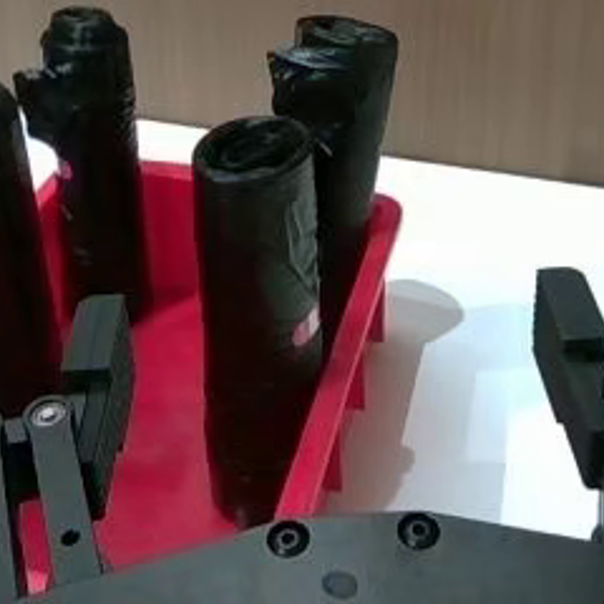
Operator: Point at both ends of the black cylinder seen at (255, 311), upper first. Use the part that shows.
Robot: (256, 119) and (253, 524)
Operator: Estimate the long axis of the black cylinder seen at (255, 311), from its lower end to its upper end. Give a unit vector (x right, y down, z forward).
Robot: x=0.02, y=-0.78, z=-0.63
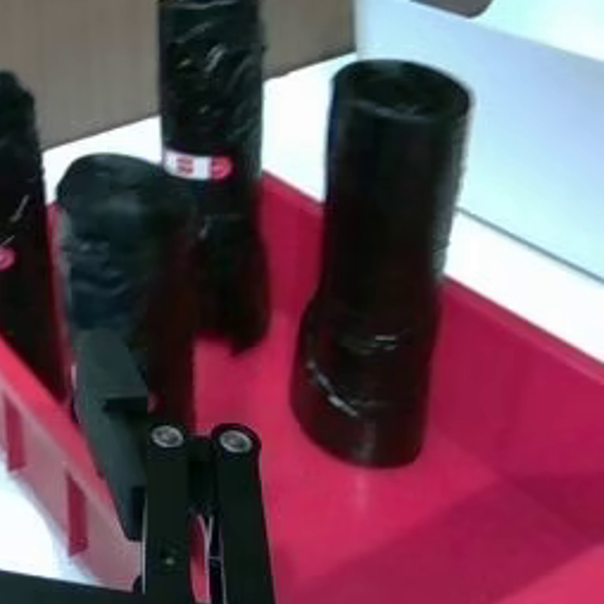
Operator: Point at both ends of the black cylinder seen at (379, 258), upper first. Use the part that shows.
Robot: (406, 62) and (350, 460)
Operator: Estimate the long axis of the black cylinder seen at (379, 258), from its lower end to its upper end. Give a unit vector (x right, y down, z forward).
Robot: x=0.11, y=-0.77, z=-0.63
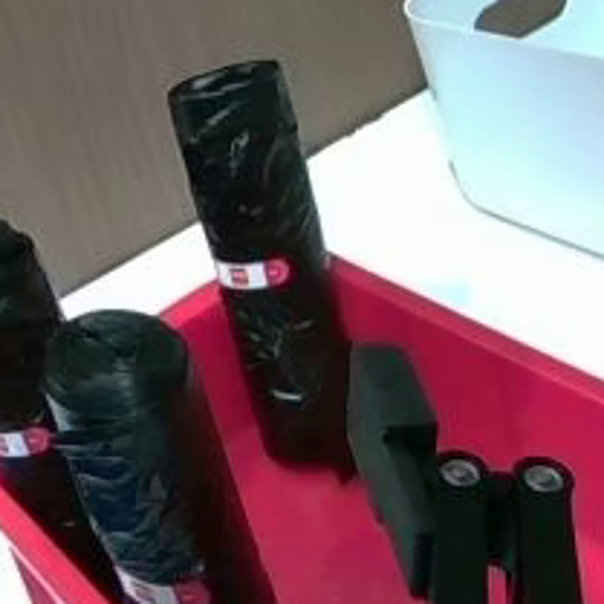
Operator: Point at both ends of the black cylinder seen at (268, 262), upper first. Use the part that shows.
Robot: (225, 66) and (313, 472)
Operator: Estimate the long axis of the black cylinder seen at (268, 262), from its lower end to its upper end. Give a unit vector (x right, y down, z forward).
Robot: x=-0.17, y=-0.85, z=-0.49
